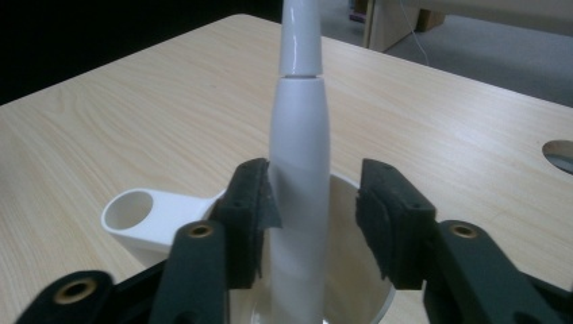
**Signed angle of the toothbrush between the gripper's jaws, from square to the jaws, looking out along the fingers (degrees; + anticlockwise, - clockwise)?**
0

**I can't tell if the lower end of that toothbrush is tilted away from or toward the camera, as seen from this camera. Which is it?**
Away from the camera.

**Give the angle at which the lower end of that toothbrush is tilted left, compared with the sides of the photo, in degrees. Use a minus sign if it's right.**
1

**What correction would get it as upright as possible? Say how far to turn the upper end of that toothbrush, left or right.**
Turn it left by 4 degrees.

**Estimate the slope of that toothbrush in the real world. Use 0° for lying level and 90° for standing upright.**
54 degrees.

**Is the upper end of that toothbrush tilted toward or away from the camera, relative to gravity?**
Away from the camera.

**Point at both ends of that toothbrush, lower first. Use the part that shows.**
(296,323) and (303,0)

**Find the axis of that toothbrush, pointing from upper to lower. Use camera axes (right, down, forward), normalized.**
[-0.01, 0.99, 0.16]

